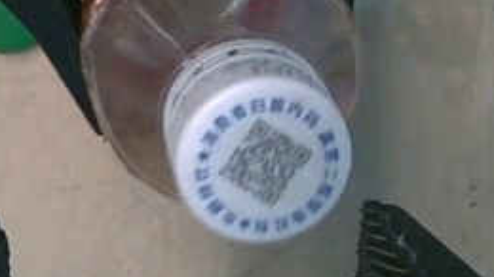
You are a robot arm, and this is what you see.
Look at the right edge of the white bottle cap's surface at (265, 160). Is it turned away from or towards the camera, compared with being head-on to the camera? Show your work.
Normal (right, down, forward): x=0.20, y=0.44, z=-0.88
Result: away

